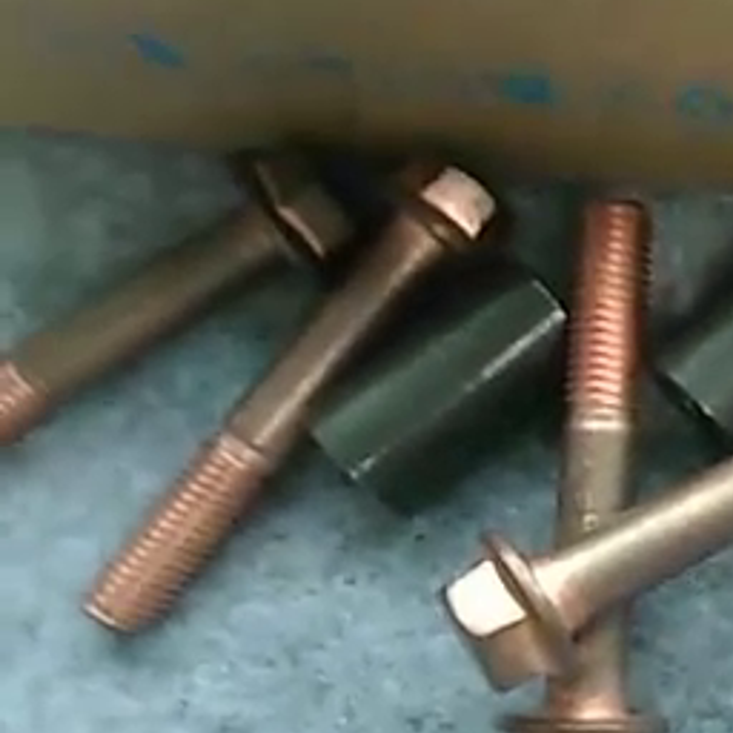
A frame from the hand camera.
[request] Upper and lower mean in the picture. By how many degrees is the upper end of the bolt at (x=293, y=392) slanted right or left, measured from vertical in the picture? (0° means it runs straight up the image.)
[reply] right by 38°
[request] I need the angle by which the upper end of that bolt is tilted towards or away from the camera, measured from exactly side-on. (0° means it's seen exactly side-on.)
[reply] towards by 6°
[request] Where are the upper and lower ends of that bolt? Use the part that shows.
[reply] (x=465, y=175) and (x=108, y=626)
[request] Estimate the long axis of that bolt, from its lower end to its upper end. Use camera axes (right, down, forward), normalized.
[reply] x=0.59, y=-0.80, z=-0.07
